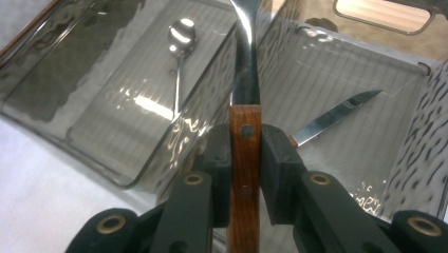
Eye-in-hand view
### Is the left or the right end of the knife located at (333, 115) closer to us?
the left end

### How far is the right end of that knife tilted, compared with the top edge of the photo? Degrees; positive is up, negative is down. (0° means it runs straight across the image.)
32

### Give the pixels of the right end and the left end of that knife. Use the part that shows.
(379, 87) and (294, 140)

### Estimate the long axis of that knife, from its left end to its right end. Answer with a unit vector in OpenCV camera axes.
[0.86, -0.51, 0.10]

